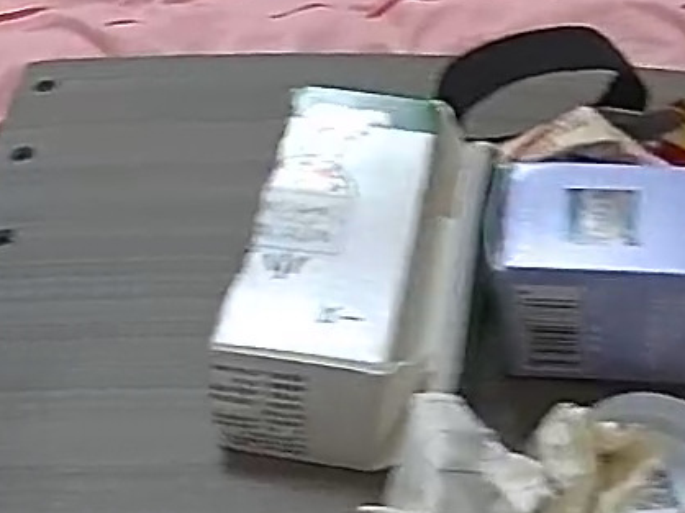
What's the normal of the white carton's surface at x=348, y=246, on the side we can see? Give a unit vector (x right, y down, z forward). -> x=-0.03, y=-0.62, z=-0.79
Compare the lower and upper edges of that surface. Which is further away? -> The upper edge
